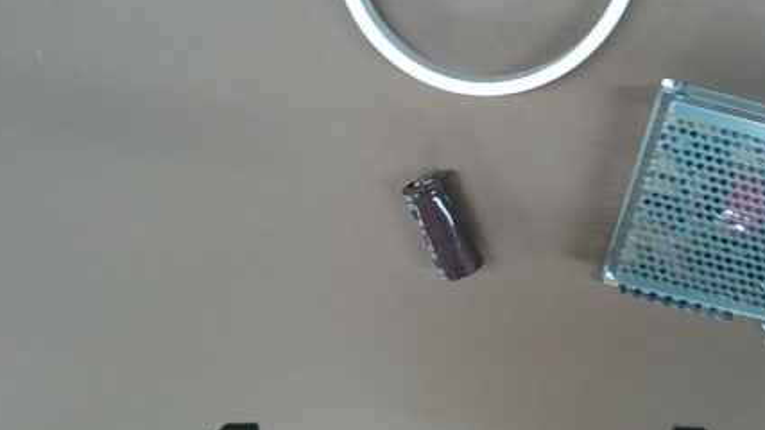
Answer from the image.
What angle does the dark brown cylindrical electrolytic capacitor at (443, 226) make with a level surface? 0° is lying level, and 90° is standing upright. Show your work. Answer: Ends: lower (466, 276); upper (421, 177)
Axis, upper to lower (right, down, forward): (0.41, 0.90, 0.13)
Up: (-0.23, 0.34, -0.91)
Result: 6 degrees
